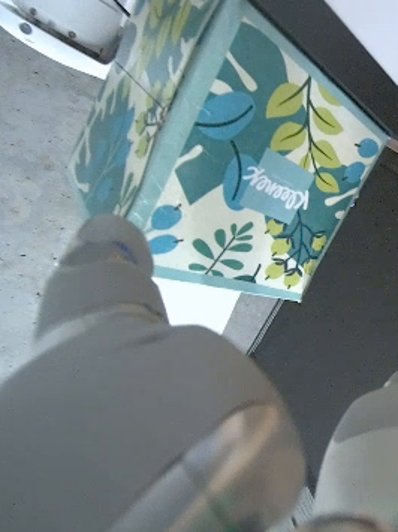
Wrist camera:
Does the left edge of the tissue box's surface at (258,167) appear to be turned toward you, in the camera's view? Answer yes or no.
yes
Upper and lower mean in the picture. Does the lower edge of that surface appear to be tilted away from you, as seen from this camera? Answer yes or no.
yes
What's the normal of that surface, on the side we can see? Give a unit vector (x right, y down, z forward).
[0.30, 0.49, -0.82]
